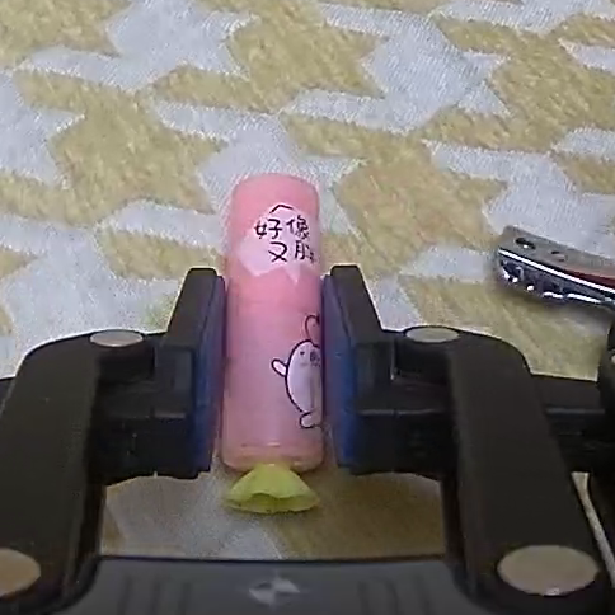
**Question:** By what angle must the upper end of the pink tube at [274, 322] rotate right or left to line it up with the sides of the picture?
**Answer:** turn it 1° left

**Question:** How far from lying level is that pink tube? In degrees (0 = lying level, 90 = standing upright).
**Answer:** 5°

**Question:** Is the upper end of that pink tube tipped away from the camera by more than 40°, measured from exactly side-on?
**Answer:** no

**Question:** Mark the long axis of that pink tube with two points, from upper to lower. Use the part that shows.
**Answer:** [276, 174] and [273, 469]

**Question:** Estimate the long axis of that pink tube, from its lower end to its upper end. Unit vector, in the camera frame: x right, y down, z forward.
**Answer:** x=-0.01, y=-0.88, z=0.47

